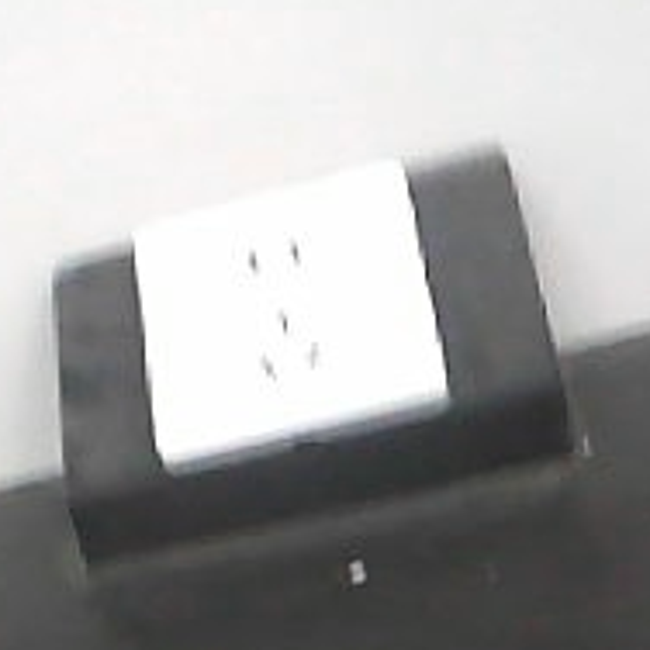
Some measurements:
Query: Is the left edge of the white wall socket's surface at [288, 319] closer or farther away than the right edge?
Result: Farther away
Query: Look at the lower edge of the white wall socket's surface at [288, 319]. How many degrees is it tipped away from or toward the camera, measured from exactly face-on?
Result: Toward the camera by 39°
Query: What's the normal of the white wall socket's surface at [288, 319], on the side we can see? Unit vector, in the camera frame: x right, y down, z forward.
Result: (-0.21, -0.61, -0.76)
